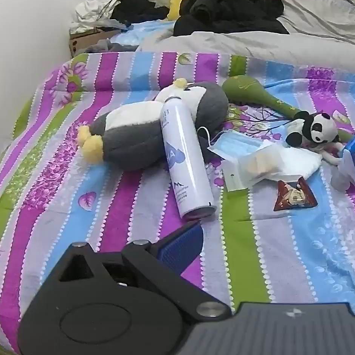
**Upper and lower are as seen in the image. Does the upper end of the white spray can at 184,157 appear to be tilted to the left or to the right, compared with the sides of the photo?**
left

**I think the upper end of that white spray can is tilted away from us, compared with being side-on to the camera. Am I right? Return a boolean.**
true

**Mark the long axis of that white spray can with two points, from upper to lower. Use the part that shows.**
174,96 and 198,219

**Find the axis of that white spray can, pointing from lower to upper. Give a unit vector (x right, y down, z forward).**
x=-0.18, y=-0.89, z=0.42

